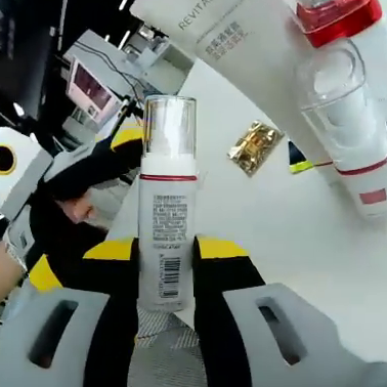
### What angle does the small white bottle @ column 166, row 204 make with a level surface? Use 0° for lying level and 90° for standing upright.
30 degrees

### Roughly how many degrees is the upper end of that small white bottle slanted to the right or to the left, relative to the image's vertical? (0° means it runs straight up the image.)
left by 1 degree

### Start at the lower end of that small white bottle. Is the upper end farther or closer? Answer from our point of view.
closer

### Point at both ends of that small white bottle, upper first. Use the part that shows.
column 165, row 96 and column 167, row 311

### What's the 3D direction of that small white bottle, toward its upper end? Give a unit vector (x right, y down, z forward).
(-0.01, -0.99, -0.15)

